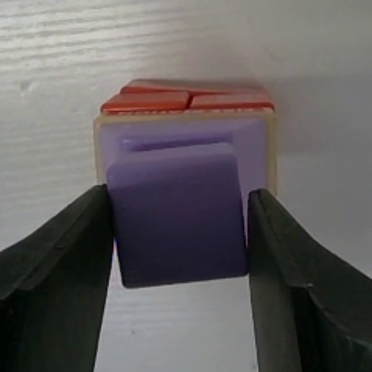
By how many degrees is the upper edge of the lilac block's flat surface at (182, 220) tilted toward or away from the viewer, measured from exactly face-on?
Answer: 14° toward.
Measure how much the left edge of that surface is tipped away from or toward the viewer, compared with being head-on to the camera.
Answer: 0°.
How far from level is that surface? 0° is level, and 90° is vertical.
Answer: 6°.
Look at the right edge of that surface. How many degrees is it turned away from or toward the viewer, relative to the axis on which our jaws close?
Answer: 2° away.
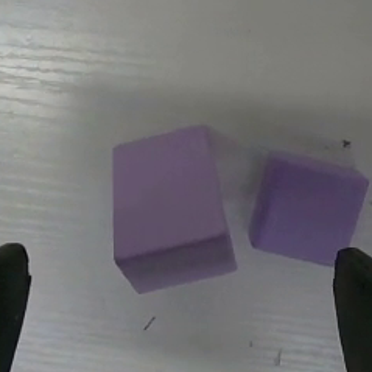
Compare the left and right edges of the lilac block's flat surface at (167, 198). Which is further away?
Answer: Left.
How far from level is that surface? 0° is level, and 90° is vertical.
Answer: 63°.
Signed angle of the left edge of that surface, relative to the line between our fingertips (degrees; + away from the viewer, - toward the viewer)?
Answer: 11
